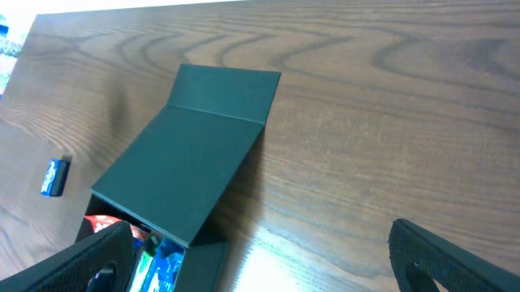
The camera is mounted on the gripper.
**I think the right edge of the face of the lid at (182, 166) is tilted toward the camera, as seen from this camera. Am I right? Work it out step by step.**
Normal (right, down, forward): x=-0.26, y=-0.62, z=-0.74
Result: yes

